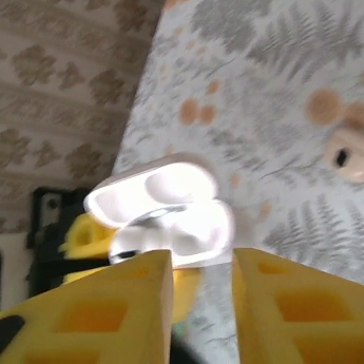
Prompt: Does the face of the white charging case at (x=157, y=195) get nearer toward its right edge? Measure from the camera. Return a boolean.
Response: True

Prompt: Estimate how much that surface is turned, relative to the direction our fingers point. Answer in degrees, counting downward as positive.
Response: 5

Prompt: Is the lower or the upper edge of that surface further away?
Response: The lower edge

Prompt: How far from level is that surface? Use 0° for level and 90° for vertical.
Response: 53°

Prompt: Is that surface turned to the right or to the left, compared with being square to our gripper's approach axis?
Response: Left

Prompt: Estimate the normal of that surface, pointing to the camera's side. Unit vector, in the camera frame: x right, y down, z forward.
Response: [-0.25, 0.63, -0.73]

